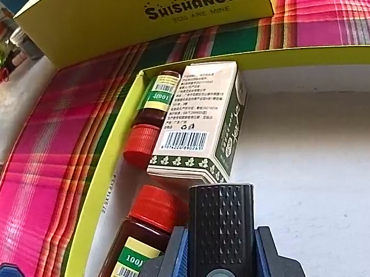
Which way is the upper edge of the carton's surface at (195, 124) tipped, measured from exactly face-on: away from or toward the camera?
Away from the camera

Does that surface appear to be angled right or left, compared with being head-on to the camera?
Left

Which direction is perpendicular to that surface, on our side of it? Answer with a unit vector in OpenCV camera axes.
[-0.43, -0.53, -0.73]

